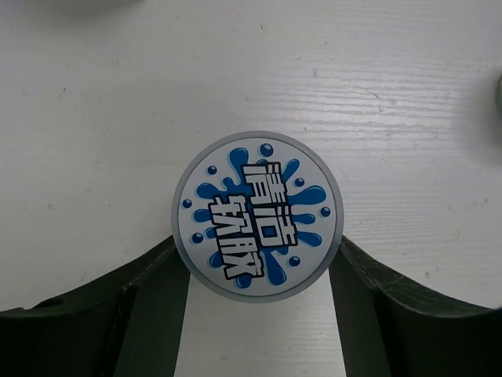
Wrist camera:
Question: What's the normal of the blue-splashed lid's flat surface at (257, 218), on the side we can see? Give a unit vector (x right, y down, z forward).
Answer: [-0.02, -0.05, -1.00]

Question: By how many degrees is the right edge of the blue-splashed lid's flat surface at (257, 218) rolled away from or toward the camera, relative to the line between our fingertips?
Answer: away from the camera by 3 degrees

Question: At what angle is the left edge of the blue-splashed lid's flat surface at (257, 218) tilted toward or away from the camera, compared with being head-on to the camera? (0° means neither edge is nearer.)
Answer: 0 degrees

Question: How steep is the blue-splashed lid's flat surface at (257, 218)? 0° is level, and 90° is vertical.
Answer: 2 degrees

